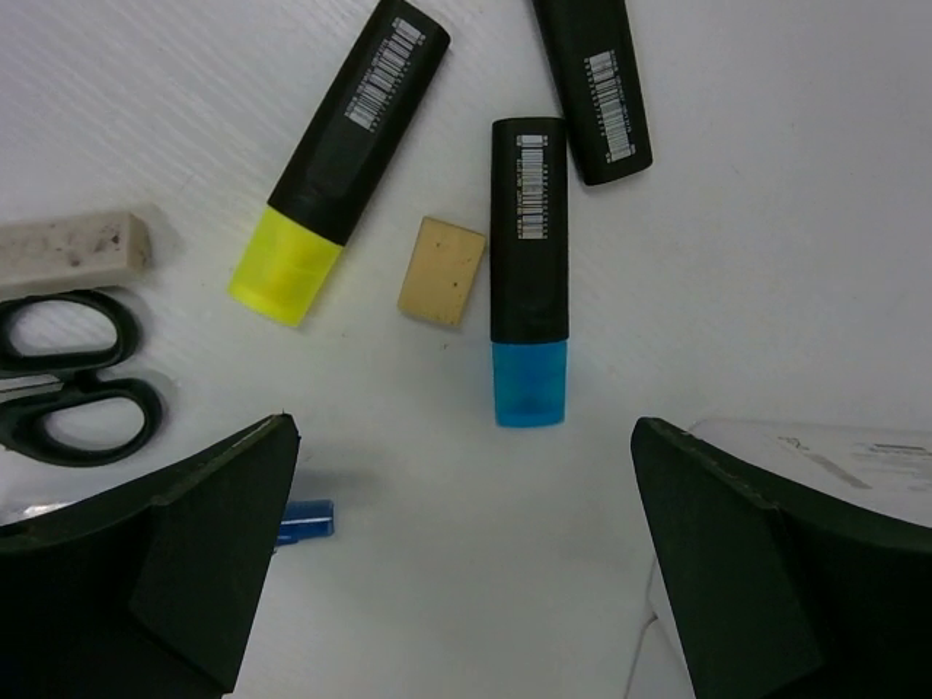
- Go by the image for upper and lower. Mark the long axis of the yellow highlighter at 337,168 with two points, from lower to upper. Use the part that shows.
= 260,313 and 421,11
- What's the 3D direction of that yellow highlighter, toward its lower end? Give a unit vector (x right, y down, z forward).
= [-0.51, 0.84, 0.17]
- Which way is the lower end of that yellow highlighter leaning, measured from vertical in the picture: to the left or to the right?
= To the left
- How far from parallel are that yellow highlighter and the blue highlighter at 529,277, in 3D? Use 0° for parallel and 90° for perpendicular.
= 33°
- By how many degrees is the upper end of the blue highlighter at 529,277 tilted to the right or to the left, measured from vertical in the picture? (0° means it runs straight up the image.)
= 0°
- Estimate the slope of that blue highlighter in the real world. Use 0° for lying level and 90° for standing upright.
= 3°
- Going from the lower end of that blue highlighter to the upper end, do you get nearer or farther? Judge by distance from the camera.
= Nearer
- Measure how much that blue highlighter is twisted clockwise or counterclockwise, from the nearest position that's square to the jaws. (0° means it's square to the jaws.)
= 2° counterclockwise
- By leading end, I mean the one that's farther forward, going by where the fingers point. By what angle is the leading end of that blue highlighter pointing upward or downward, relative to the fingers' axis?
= 56° upward
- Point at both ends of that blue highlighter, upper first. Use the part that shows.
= 527,119 and 530,427
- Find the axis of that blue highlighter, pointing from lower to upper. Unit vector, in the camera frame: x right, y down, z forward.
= [-0.03, -0.97, -0.26]
